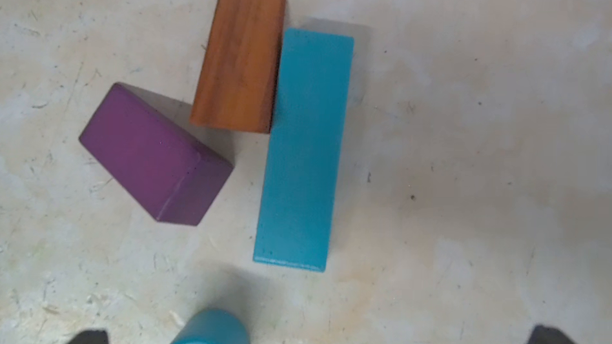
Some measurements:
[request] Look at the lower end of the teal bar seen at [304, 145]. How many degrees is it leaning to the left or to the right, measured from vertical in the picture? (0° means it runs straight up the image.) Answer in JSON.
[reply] {"direction": "left", "degrees": 7}
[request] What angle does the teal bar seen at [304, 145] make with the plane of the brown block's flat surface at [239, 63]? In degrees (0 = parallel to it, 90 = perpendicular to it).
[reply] 14 degrees.
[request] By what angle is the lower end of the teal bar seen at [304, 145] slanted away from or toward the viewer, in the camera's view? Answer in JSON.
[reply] {"direction": "away", "degrees": 1}
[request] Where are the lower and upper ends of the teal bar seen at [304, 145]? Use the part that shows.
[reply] [288, 267] and [318, 32]
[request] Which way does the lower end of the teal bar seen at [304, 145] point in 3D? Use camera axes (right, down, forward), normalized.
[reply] (-0.13, 0.99, 0.07)
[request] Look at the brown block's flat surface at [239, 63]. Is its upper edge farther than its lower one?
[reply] Yes.
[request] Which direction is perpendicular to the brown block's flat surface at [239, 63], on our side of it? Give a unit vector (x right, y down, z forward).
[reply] (-0.03, -0.17, -0.98)
